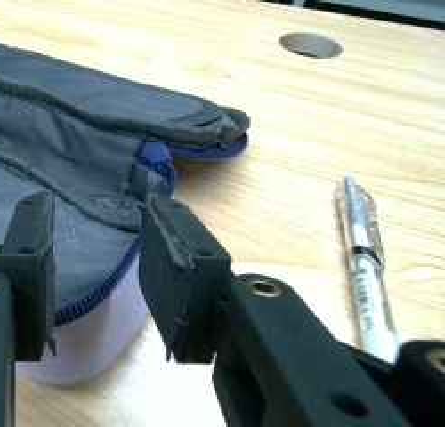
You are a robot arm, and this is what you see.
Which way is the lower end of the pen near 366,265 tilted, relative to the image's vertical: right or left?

Right

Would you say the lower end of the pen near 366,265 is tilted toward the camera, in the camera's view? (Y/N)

Y

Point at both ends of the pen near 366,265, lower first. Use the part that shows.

381,361 and 352,176

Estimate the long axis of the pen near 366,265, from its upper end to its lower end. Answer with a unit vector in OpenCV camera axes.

x=-0.11, y=0.69, z=-0.72

